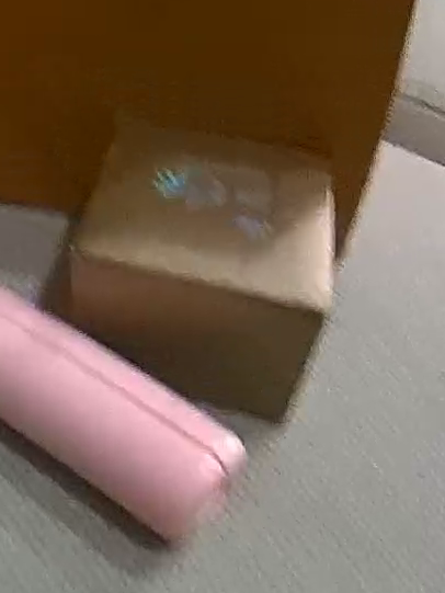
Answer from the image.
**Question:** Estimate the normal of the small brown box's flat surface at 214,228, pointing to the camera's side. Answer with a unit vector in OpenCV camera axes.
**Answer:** (0.15, -0.66, -0.74)

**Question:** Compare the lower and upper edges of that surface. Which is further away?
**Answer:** the upper edge

